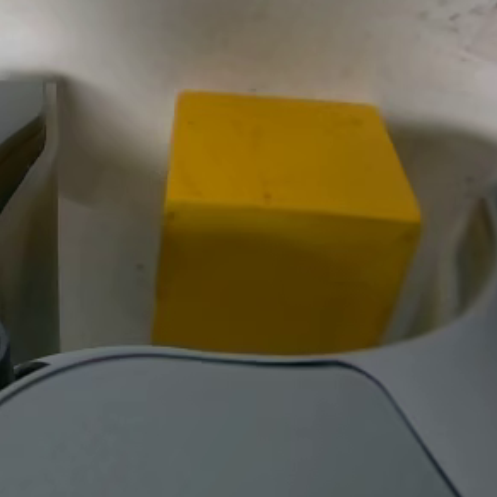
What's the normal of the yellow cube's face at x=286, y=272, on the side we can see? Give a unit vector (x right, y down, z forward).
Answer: x=0.07, y=0.55, z=-0.83
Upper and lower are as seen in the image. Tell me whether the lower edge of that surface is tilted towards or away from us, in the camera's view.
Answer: away
